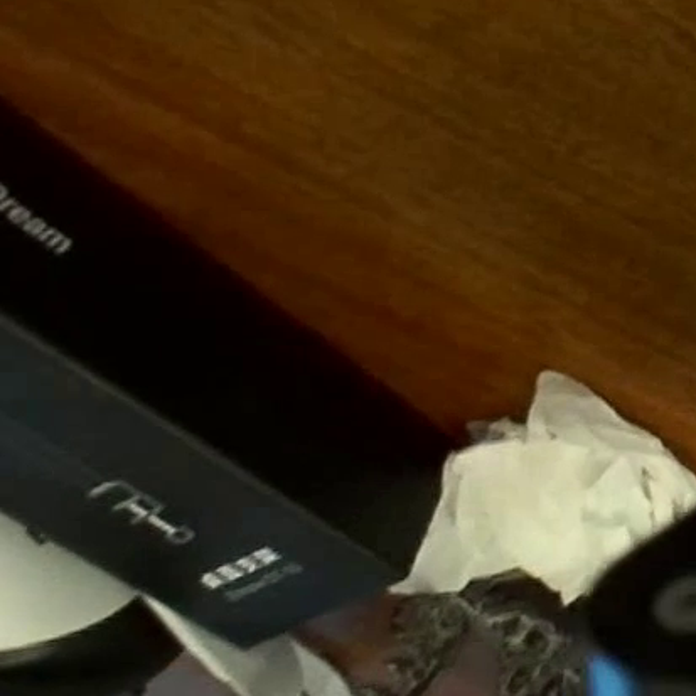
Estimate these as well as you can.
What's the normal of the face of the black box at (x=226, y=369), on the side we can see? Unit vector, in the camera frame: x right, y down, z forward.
x=0.65, y=-0.33, z=-0.69
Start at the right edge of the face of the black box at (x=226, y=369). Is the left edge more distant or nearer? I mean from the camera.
Nearer
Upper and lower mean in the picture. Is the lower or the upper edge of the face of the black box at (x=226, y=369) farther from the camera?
The upper edge
